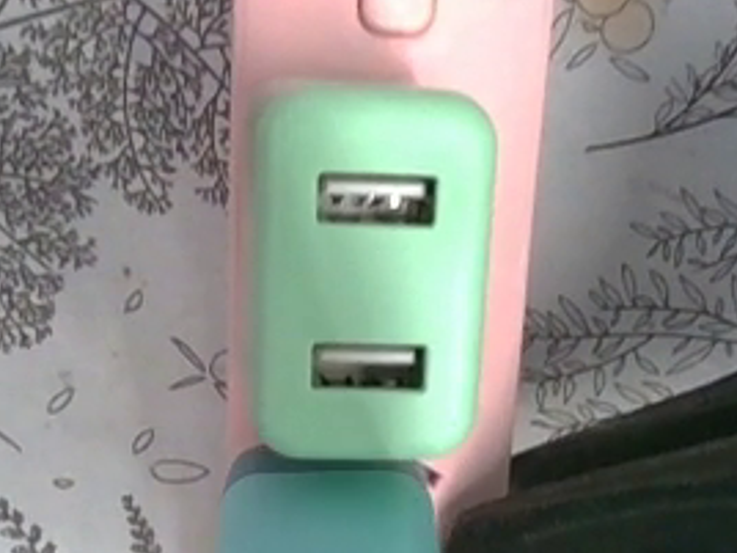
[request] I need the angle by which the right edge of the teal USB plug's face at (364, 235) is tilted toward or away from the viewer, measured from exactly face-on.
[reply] Away by 4 degrees.
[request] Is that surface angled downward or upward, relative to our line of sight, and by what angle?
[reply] Down by 5 degrees.
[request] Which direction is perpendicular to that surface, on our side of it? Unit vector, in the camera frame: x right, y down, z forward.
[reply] (0.08, 0.13, -0.99)
